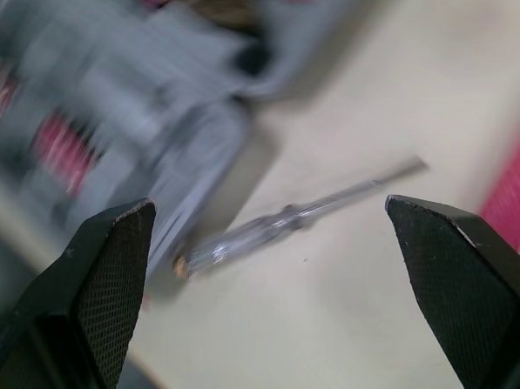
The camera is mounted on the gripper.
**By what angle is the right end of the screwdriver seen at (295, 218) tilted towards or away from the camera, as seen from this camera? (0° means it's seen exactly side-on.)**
Towards by 7 degrees.

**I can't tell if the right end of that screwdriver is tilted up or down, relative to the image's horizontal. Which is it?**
Up.

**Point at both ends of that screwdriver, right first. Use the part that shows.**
(425, 163) and (173, 268)

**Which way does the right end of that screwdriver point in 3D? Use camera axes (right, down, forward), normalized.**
(0.90, -0.40, -0.17)

